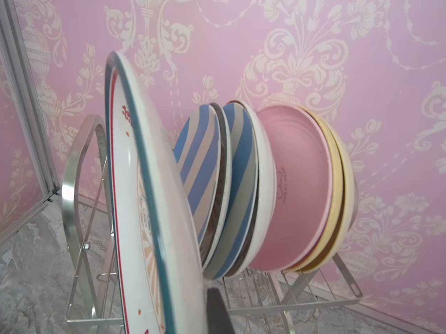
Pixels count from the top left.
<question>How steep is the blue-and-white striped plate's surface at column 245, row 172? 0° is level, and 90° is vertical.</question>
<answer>77°</answer>
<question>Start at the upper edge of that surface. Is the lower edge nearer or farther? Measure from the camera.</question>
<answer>nearer</answer>
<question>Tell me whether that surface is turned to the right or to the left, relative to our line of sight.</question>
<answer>left</answer>
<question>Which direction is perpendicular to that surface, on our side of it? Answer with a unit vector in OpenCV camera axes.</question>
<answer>[-0.88, -0.20, -0.43]</answer>
